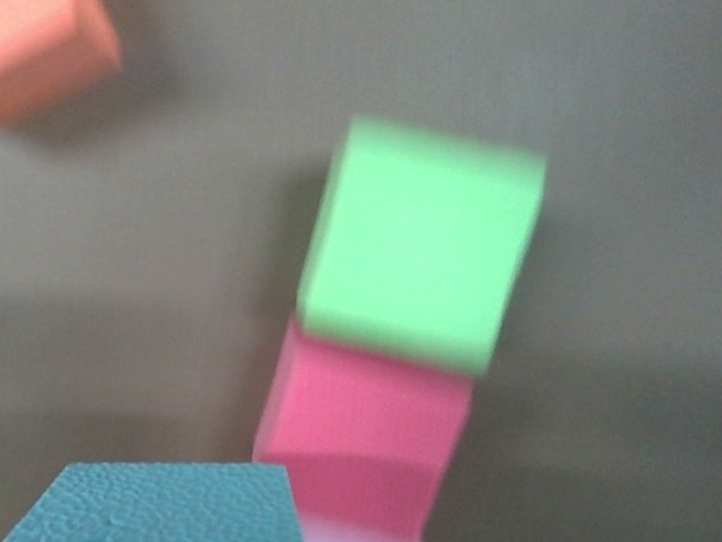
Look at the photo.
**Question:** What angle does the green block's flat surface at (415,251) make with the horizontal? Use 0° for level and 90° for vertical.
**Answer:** 6°

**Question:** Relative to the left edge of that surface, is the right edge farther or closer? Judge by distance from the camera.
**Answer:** farther

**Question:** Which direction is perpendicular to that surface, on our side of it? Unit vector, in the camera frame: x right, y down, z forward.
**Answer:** (0.11, -0.03, -0.99)

